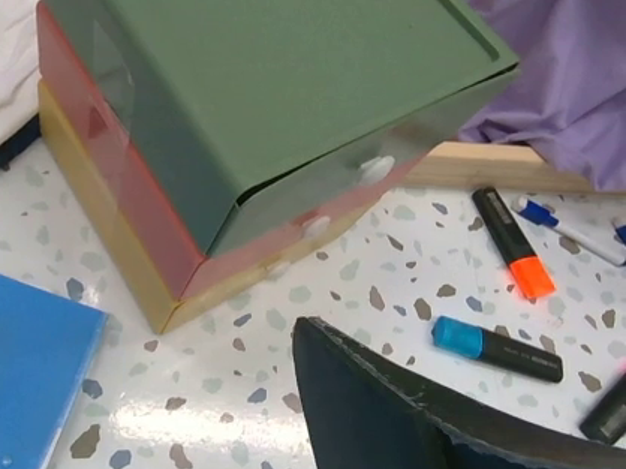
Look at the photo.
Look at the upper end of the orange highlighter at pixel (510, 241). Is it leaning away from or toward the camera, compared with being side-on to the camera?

away from the camera

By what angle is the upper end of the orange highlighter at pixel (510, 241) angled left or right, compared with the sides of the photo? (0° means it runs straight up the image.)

left by 31°

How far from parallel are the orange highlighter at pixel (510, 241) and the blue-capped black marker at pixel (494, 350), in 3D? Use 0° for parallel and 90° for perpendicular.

59°

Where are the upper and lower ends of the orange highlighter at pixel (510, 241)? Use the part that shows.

(479, 188) and (542, 296)

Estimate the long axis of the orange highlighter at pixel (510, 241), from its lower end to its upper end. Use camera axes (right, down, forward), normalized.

(-0.37, -0.87, 0.33)

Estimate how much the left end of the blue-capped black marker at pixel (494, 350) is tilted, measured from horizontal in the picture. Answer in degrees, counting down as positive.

-19

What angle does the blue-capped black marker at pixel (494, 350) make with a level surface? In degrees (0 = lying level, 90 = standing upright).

2°

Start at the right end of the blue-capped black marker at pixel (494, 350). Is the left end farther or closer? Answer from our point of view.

closer

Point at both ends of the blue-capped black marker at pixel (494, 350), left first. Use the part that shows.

(433, 328) and (563, 373)

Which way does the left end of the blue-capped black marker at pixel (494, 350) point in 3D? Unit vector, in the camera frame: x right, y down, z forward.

(-0.90, -0.33, -0.29)

